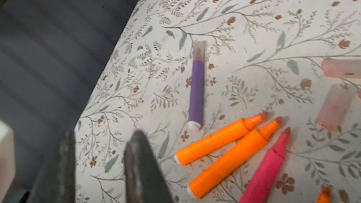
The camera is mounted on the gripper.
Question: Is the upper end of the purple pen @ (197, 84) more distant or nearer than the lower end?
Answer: More distant

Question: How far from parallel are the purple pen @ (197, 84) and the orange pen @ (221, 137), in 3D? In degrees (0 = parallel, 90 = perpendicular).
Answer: 83 deg

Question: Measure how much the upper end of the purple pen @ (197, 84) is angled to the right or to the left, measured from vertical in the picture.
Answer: 3 deg right

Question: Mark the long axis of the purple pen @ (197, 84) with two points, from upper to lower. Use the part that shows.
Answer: (199, 40) and (195, 131)

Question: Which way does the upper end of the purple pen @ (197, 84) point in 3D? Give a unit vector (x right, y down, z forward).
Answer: (0.11, -0.77, 0.63)

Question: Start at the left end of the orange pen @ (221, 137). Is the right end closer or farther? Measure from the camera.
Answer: Closer

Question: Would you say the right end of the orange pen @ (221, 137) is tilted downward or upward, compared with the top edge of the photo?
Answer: Up

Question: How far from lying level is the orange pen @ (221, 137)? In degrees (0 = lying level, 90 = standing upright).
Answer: 1 deg

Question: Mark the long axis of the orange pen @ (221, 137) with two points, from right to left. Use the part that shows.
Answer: (266, 114) and (177, 160)

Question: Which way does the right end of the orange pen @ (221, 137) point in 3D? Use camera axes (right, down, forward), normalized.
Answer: (0.77, -0.43, -0.47)

